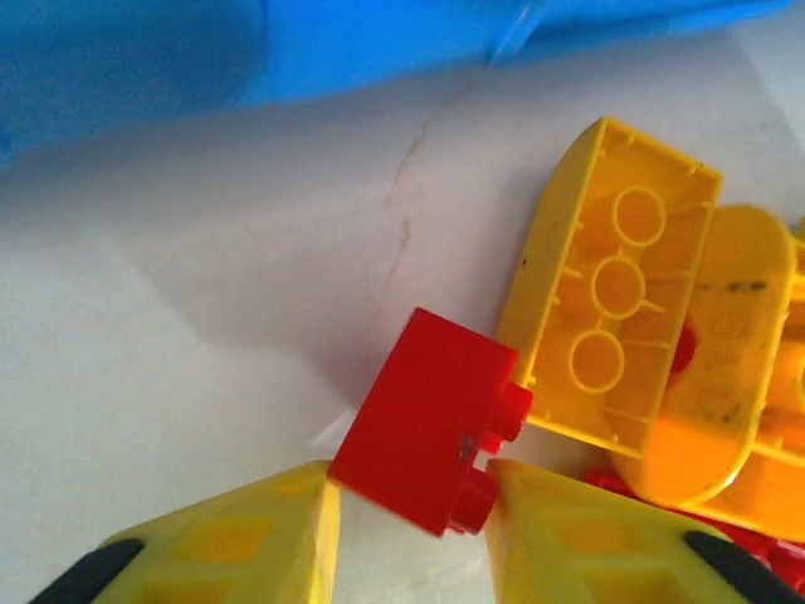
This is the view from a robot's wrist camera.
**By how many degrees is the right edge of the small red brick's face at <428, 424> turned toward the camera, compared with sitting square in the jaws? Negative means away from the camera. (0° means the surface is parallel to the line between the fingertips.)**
2

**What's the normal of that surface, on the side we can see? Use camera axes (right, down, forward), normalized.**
x=-0.06, y=-0.21, z=-0.98

